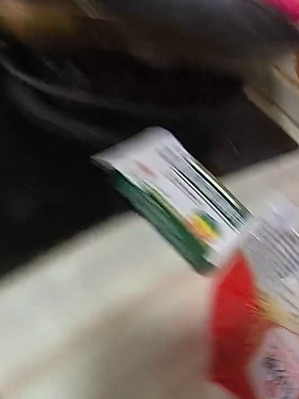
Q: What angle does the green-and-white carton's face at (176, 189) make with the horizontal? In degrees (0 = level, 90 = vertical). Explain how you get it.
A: Normal (right, down, forward): [0.32, -0.56, -0.76]
Up: [0.23, -0.64, -0.73]
Result: 7°
